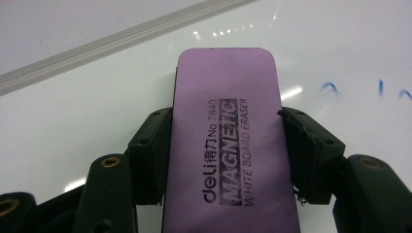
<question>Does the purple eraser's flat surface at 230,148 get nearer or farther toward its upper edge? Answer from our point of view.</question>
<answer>farther</answer>
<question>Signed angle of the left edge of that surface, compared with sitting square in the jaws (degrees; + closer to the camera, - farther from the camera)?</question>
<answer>0</answer>
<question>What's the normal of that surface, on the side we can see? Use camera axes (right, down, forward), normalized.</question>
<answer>[-0.01, -0.42, -0.91]</answer>
